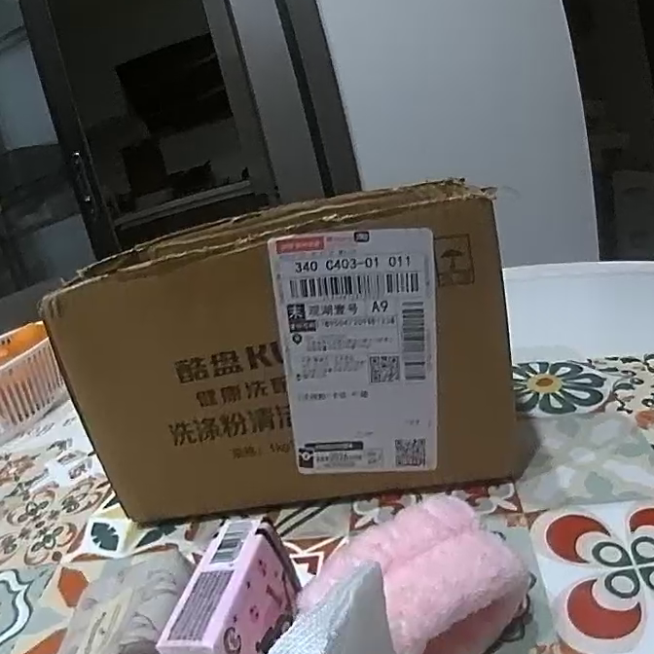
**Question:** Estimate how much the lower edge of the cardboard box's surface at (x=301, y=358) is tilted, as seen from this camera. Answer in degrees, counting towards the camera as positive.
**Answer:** -21

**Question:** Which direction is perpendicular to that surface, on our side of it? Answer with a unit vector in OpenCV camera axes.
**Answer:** x=-0.08, y=0.31, z=-0.95

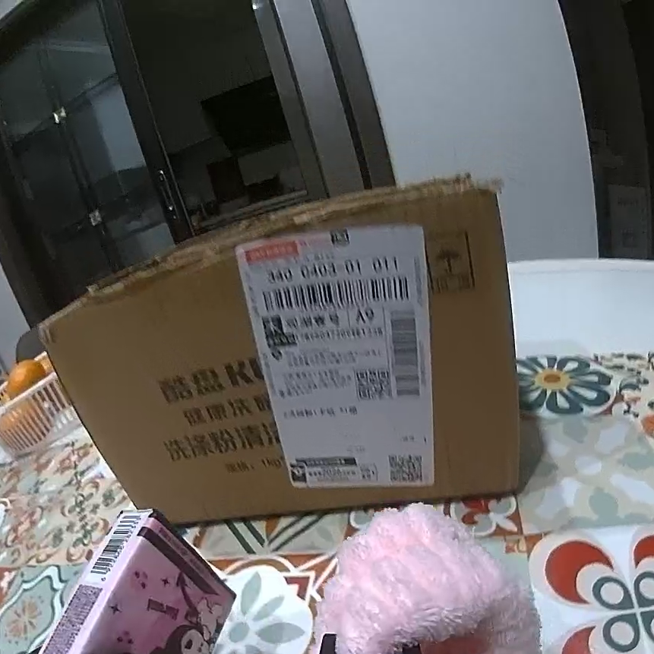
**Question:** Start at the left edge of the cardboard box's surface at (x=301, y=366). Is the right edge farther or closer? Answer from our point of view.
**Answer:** closer

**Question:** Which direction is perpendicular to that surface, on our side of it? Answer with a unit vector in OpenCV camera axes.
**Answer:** x=-0.17, y=0.36, z=-0.92

